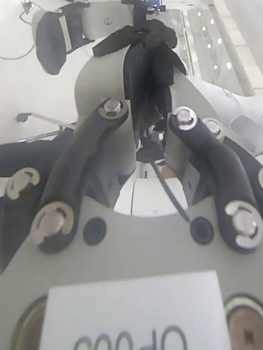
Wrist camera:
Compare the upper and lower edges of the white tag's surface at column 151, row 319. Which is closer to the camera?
Lower

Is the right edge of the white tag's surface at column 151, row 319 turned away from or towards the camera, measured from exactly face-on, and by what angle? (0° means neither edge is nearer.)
Towards by 1°

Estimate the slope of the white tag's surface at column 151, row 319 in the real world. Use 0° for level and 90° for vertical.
90°

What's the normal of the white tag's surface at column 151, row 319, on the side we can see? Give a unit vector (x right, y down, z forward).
[-0.07, -0.52, -0.85]

